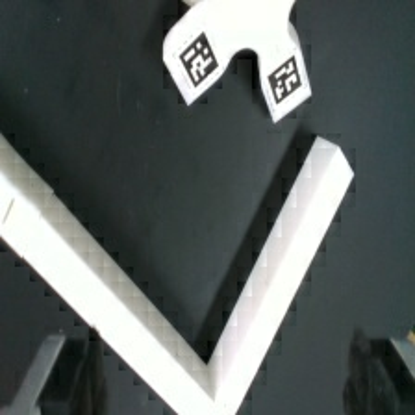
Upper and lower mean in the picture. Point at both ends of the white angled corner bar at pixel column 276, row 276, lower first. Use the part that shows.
column 215, row 403 and column 338, row 147
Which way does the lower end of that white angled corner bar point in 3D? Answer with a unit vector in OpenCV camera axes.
(-0.63, 0.77, 0.09)
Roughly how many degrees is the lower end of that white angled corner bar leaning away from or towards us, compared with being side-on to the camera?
2° away from us.
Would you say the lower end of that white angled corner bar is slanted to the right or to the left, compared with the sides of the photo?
To the left.
